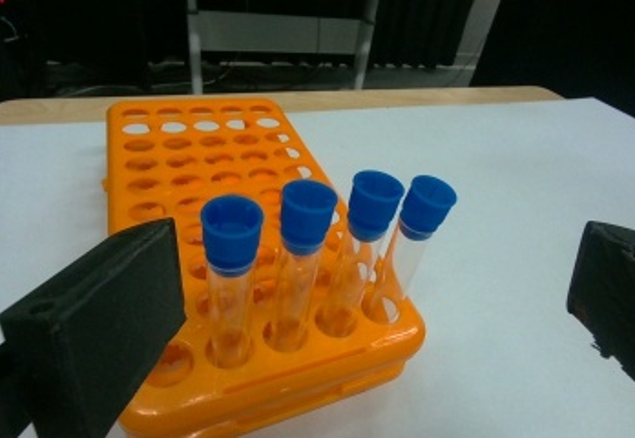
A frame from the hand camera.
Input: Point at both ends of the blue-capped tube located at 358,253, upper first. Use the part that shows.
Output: 384,173 and 331,336
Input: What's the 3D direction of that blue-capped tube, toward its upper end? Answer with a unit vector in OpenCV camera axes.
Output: (0.14, -0.71, -0.69)
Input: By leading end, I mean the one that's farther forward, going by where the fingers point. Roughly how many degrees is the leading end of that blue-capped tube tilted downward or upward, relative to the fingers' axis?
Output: 64 degrees down
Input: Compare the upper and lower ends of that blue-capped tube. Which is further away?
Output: lower
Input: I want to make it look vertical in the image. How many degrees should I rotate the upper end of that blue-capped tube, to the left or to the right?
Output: turn it 18 degrees left
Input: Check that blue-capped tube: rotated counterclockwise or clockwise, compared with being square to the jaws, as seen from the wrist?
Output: CW
